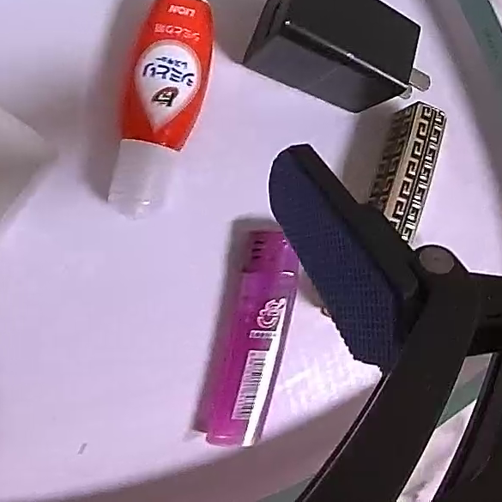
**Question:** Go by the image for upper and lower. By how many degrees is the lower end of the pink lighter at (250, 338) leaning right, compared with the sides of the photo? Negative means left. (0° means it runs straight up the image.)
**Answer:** -14

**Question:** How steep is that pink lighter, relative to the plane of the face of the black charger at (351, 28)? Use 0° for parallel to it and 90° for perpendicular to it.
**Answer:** 2°.

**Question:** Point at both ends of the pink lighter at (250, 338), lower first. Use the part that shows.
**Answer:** (218, 447) and (273, 225)

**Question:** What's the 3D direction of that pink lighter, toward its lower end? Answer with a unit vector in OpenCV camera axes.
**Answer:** (-0.14, 0.99, 0.05)

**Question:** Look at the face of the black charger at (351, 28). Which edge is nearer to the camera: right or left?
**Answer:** Left.

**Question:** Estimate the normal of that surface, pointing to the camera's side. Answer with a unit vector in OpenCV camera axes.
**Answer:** (0.35, 0.12, -0.93)

